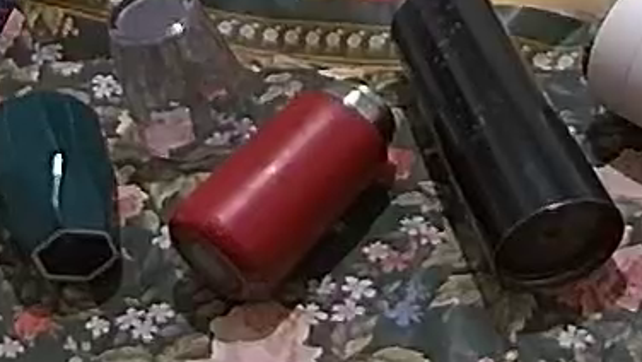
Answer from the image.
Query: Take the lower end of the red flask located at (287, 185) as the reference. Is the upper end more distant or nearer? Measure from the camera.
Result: More distant
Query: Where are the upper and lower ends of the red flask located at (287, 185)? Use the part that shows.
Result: (376, 90) and (196, 277)
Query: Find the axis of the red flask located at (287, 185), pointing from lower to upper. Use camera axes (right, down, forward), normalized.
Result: x=0.59, y=-0.67, z=0.45
